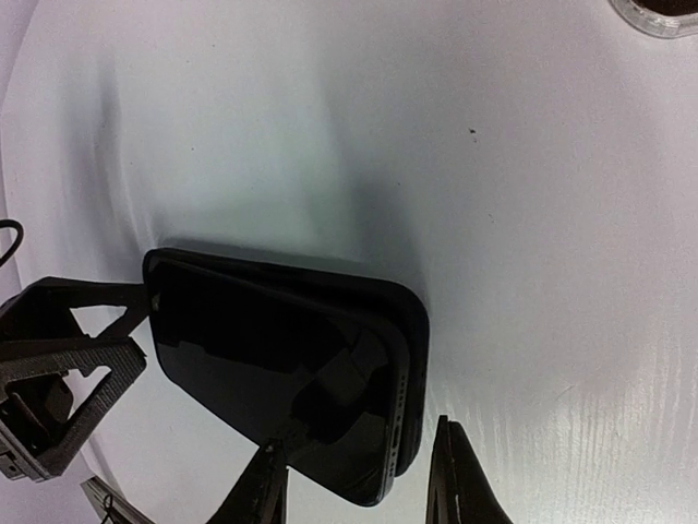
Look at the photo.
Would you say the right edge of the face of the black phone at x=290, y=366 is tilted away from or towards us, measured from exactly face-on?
towards

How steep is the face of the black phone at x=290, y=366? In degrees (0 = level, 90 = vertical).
4 degrees

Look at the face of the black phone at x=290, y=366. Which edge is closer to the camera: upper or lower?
upper

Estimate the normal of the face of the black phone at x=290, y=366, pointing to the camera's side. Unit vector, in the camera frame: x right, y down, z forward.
x=-0.57, y=0.18, z=-0.80

